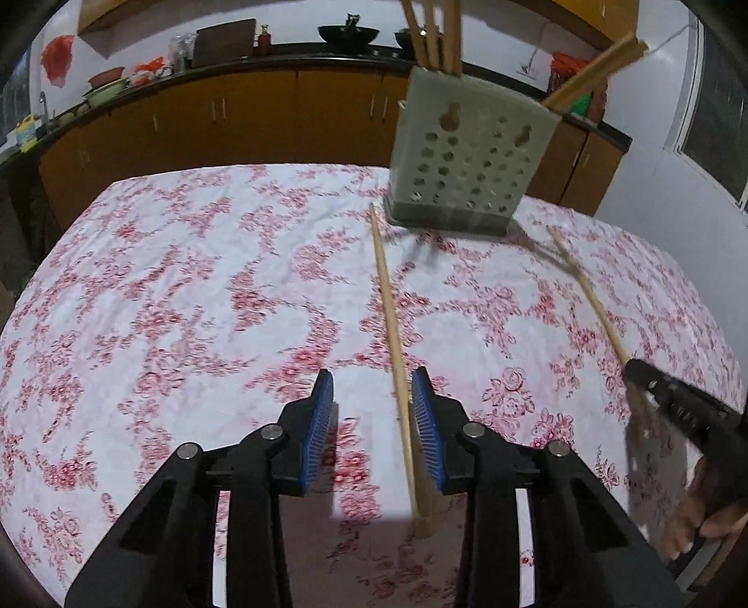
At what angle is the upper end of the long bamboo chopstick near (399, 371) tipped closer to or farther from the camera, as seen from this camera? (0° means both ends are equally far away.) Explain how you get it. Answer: Ends: upper (370, 203); lower (424, 537)
Axis, lower to upper (right, down, forward): [-0.10, -0.77, 0.63]
Result: 37 degrees farther from the camera.
